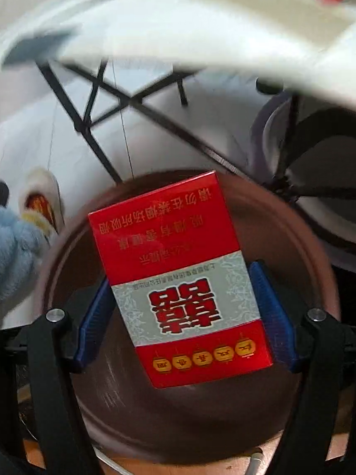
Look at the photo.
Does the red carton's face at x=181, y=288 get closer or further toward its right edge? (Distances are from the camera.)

Closer

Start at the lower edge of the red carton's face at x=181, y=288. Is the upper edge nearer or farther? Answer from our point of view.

Nearer

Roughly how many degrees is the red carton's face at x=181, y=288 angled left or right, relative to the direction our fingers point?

8° left

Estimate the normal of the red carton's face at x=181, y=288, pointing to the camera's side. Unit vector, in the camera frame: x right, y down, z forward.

x=-0.16, y=0.09, z=-0.98

